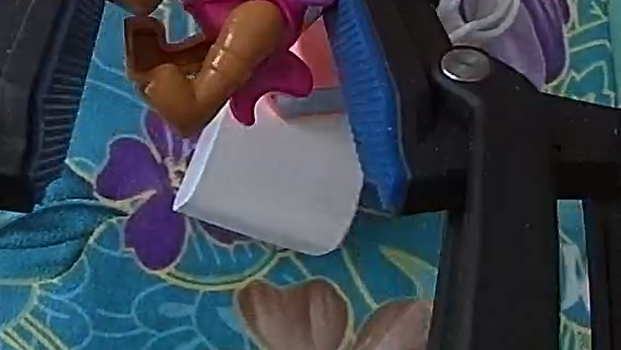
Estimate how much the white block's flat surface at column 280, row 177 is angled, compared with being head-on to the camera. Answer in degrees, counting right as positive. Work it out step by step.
Normal (right, down, forward): x=0.35, y=-0.16, z=-0.92
Result: 19

